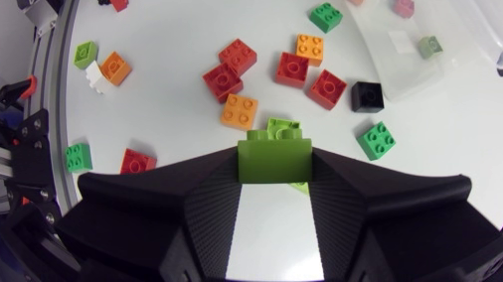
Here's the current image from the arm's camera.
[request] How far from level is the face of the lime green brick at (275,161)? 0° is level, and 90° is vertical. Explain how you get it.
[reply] Normal (right, down, forward): [-0.14, 0.14, -0.98]
Up: [-0.03, -0.17, -0.99]
Result: 19°
